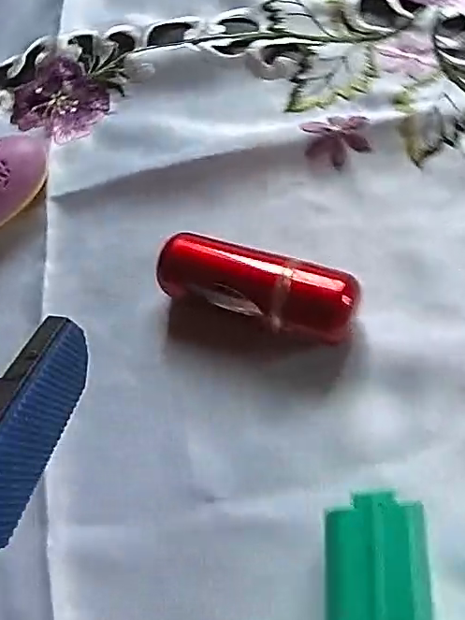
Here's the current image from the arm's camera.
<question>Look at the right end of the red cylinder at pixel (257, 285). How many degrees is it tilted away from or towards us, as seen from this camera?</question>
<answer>towards by 19 degrees</answer>
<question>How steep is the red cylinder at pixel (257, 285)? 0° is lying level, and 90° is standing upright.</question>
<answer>2 degrees</answer>
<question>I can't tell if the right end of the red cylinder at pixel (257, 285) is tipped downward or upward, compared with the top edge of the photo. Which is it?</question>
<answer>down</answer>
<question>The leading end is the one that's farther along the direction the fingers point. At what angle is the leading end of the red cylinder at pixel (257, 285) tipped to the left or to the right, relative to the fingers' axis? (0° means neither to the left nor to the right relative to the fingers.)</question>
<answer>left by 68 degrees</answer>
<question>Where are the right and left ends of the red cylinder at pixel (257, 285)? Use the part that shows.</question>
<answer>(355, 314) and (160, 253)</answer>
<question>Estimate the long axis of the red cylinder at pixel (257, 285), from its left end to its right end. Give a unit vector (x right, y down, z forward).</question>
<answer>(0.89, 0.30, -0.34)</answer>
